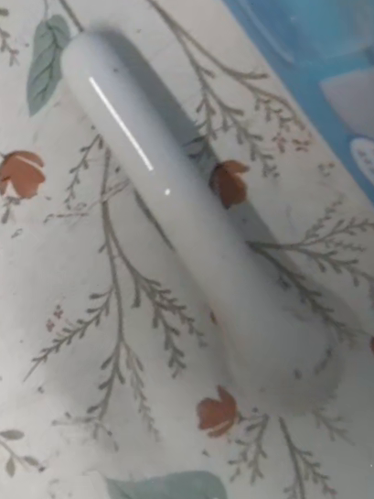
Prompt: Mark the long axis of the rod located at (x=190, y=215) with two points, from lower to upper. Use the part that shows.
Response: (x=315, y=407) and (x=75, y=38)

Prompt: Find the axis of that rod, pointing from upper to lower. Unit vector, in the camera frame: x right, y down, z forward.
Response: (0.56, 0.82, 0.11)

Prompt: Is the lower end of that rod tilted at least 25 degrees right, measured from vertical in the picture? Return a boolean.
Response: True

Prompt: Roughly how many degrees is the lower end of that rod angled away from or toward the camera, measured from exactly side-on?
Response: Away from the camera by 4 degrees.

